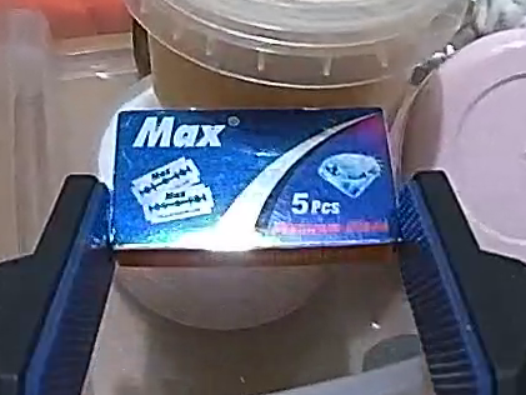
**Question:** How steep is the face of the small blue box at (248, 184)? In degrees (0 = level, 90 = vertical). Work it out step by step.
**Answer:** Normal (right, down, forward): (0.03, -0.46, -0.89)
Up: (0.06, -0.60, -0.80)
Result: 10 deg

